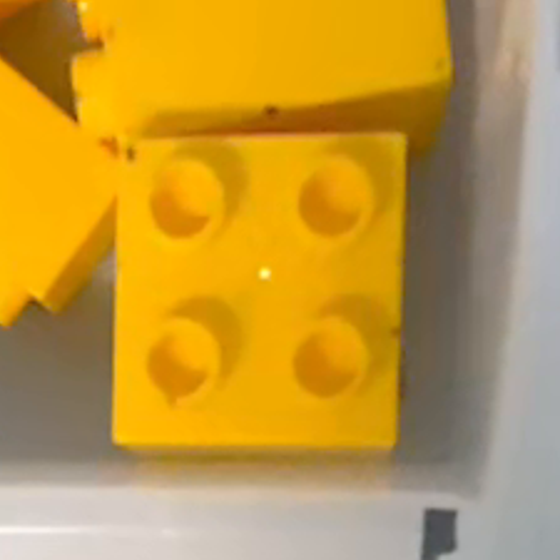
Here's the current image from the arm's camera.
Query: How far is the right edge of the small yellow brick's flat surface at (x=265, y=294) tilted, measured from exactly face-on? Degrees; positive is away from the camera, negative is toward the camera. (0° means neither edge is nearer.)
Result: -2
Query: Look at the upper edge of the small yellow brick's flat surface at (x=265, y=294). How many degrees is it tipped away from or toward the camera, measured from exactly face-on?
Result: Away from the camera by 6 degrees
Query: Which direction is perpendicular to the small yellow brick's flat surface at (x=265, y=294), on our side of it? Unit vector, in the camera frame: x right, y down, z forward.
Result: [-0.03, -0.12, -0.99]
